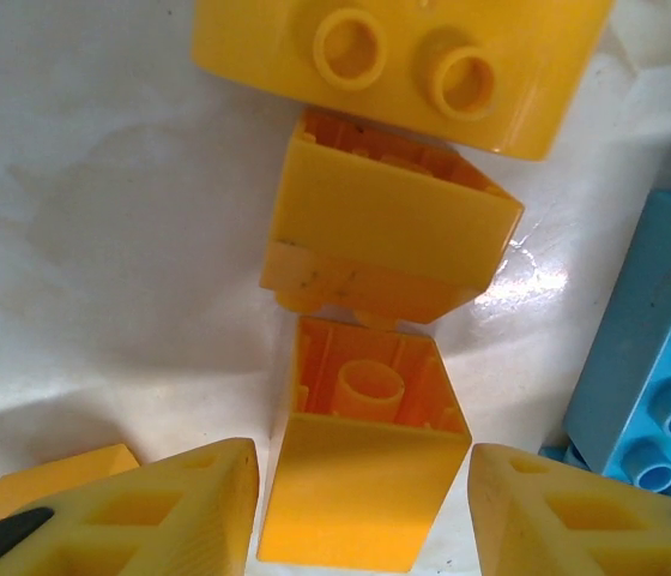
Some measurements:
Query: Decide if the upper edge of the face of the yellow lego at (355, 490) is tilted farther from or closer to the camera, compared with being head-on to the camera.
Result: closer
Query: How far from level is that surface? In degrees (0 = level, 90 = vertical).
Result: 1 deg
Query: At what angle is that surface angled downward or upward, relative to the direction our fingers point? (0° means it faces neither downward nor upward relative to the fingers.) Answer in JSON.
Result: {"direction": "down", "degrees": 1}
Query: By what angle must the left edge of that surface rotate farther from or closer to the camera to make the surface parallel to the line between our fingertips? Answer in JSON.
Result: {"turn": "farther", "degrees": 4}
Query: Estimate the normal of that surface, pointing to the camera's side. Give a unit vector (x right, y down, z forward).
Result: [0.02, 0.44, -0.90]
